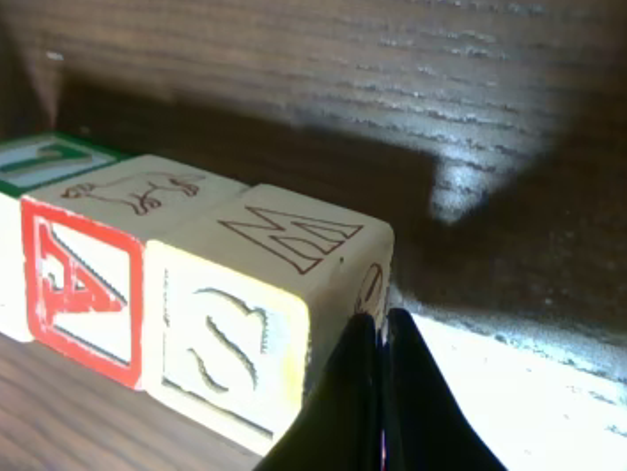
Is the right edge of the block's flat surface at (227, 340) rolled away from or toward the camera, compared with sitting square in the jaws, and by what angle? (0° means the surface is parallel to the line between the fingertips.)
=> toward the camera by 23 deg
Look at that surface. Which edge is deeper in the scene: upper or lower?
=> the lower edge
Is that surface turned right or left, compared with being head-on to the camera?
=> left
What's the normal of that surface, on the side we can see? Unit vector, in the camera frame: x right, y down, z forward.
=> x=-0.48, y=0.31, z=-0.82
